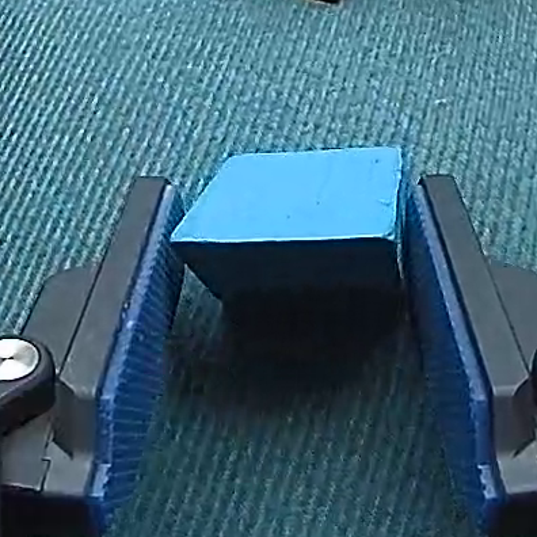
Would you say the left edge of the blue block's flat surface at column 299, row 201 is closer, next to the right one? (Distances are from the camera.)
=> no
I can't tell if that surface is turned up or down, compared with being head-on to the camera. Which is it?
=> up
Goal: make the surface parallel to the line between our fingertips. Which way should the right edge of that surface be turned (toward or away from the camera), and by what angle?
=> turn it away from the camera by 8 deg
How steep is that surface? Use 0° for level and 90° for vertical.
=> 34 deg
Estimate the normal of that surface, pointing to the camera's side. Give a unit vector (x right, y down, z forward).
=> x=-0.16, y=-0.82, z=-0.56
